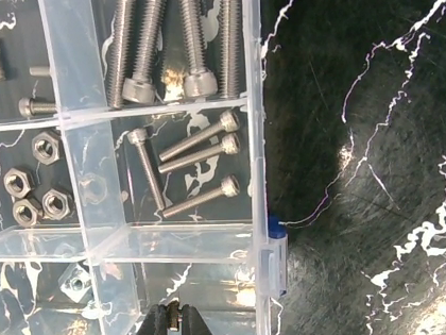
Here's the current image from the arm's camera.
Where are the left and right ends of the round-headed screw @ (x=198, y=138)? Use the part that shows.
(x=159, y=158) and (x=237, y=117)
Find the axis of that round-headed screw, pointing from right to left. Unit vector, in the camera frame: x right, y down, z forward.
(-0.87, 0.41, 0.27)
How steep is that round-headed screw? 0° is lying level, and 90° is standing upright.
2 degrees
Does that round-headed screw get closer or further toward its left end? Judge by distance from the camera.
further
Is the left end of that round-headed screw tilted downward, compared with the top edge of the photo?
yes
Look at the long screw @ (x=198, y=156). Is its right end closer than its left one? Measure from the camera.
yes
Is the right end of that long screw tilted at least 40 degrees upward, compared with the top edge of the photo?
no
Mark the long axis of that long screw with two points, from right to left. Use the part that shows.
(x=238, y=142) and (x=159, y=171)
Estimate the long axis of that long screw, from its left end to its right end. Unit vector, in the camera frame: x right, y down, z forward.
(0.91, -0.30, -0.28)
